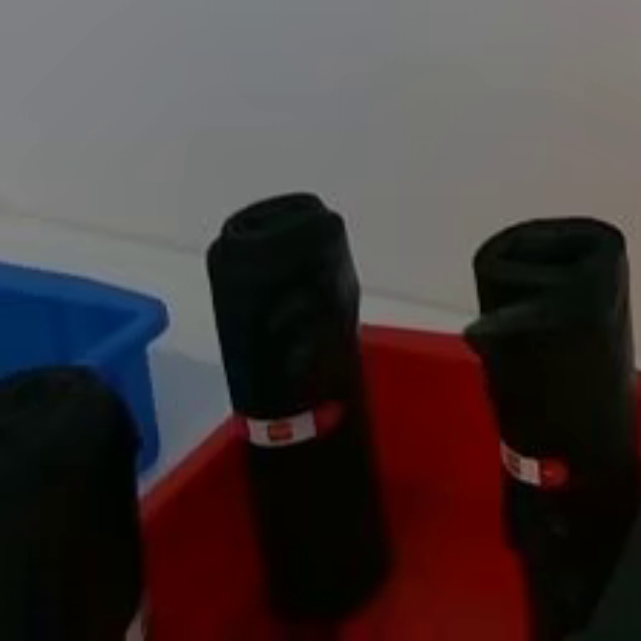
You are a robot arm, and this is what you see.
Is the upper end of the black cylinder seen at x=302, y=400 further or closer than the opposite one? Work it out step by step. Ends: upper x=267, y=198; lower x=339, y=619
Axis, lower to upper (right, down, forward): x=-0.17, y=-0.81, z=-0.56
Result: closer
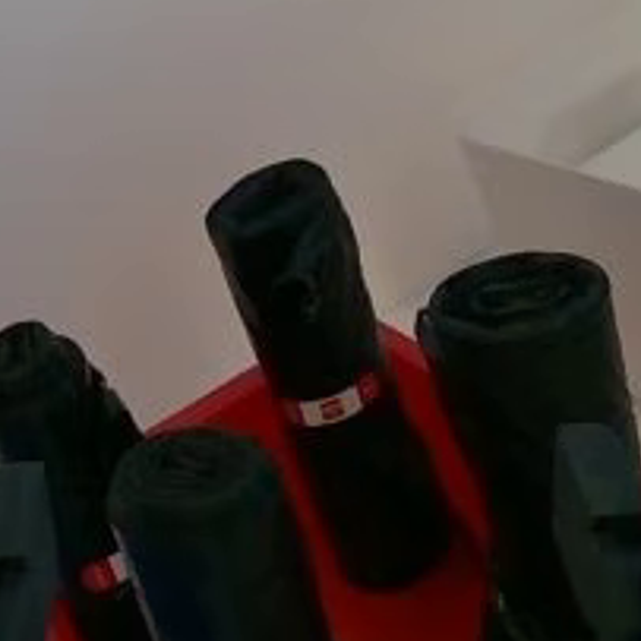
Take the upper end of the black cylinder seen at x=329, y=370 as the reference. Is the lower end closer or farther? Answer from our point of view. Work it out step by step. Ends: lower x=405, y=583; upper x=258, y=171
Axis, upper to lower (right, down, forward): x=0.28, y=0.79, z=0.55
Result: farther
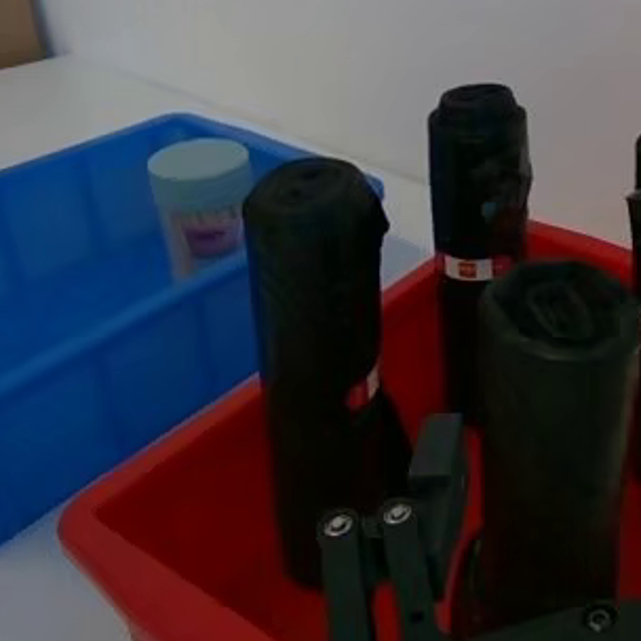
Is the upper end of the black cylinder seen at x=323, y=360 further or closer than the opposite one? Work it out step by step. Ends: upper x=302, y=159; lower x=348, y=578
Axis, lower to upper (right, down, forward): x=-0.10, y=-0.79, z=-0.60
Result: closer
